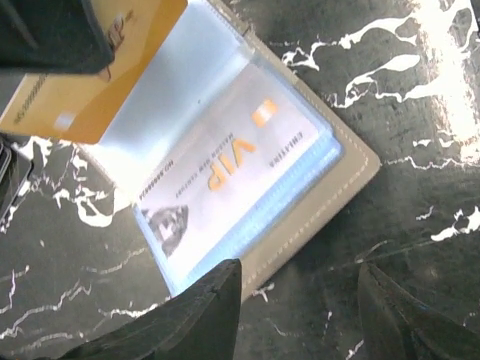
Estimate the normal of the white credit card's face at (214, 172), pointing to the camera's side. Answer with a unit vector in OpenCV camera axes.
x=-0.55, y=-0.26, z=-0.80

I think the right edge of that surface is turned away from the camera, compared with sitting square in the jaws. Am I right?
no

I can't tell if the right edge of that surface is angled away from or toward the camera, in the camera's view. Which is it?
toward

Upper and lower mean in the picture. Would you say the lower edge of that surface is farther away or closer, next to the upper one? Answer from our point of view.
closer

